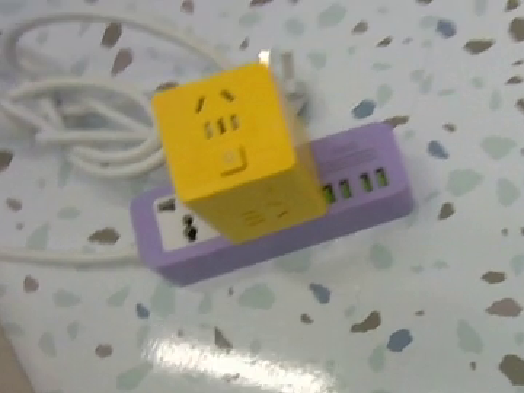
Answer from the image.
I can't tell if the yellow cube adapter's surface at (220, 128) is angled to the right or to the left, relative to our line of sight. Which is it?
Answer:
left
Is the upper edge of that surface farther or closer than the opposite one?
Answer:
farther
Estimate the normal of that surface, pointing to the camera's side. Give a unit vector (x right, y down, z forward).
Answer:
[-0.33, -0.38, -0.86]
